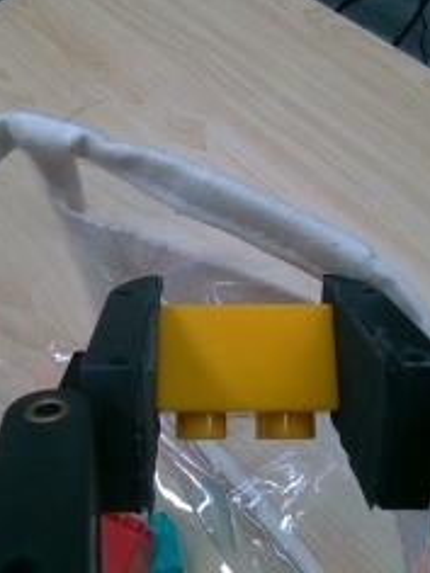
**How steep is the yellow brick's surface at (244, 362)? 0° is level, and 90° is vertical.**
13 deg.

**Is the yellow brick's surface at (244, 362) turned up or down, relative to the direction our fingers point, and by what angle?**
33 deg up.

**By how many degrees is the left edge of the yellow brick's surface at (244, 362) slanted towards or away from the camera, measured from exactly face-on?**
6 deg towards the camera.

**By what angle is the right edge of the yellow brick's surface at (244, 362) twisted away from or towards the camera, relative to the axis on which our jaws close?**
0 deg.

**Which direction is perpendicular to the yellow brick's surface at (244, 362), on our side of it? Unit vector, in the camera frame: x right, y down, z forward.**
(0.04, -0.26, -0.96)

